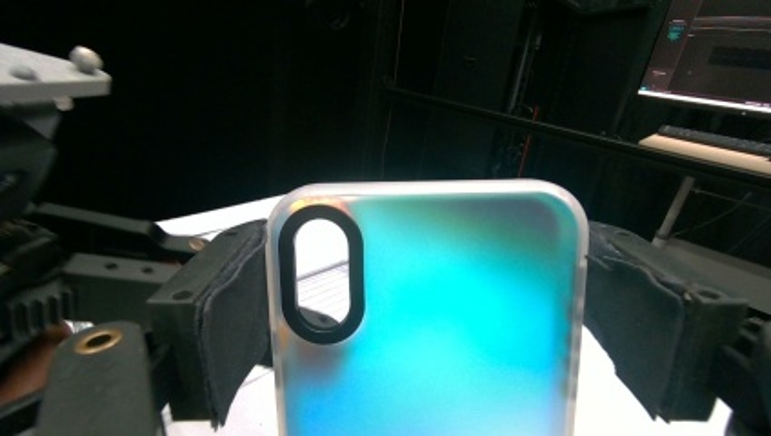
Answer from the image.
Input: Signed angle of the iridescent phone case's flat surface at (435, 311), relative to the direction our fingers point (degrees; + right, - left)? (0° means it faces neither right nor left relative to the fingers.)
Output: 0
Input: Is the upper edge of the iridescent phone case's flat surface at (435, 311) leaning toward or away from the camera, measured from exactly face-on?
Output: toward
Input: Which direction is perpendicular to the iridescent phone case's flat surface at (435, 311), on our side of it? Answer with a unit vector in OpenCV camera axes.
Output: x=0.00, y=0.13, z=-0.99
